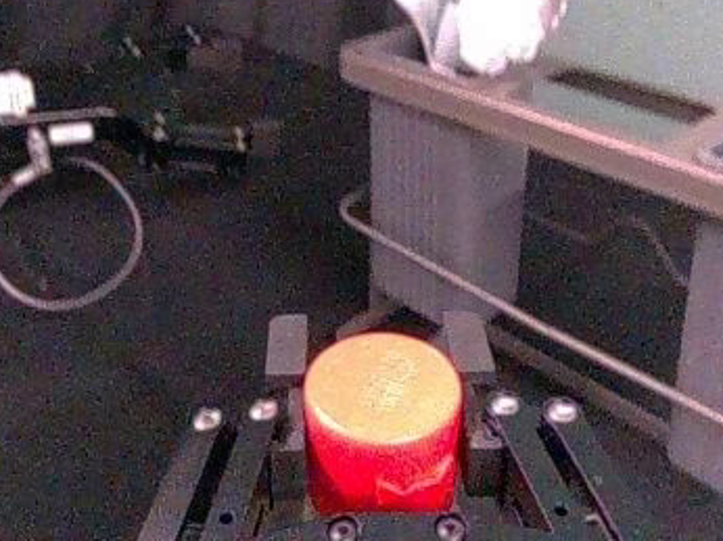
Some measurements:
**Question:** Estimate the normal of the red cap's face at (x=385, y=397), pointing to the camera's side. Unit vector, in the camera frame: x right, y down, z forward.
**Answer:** (-0.01, -0.84, -0.55)

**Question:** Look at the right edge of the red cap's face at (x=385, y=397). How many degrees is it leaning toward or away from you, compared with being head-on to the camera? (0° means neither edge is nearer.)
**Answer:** 1° away

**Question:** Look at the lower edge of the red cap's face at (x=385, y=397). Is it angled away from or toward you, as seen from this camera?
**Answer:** toward

